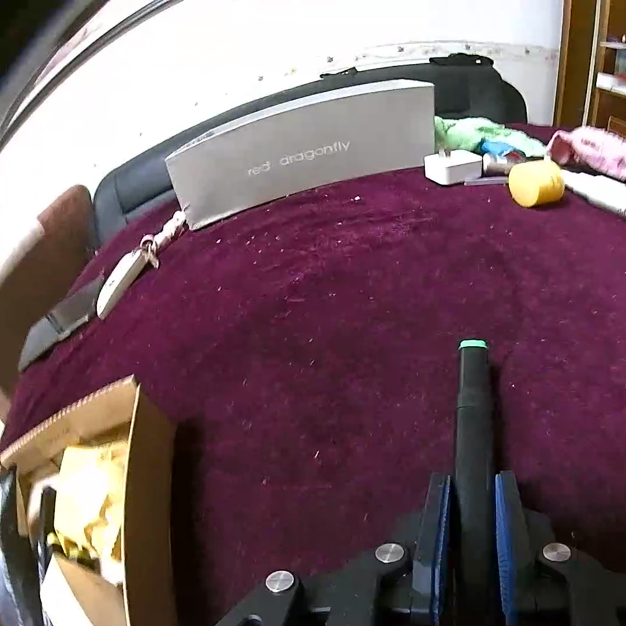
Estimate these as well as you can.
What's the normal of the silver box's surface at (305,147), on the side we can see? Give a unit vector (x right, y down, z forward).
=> [0.05, 0.64, -0.77]
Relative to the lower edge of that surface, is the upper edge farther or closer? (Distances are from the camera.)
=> closer
